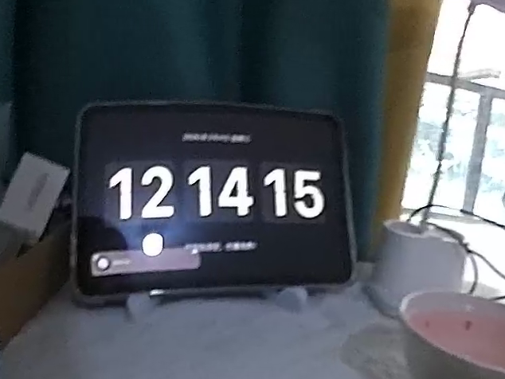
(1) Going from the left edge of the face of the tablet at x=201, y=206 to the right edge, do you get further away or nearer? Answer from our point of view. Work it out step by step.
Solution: Normal (right, down, forward): (0.26, -0.32, -0.91)
Result: further away
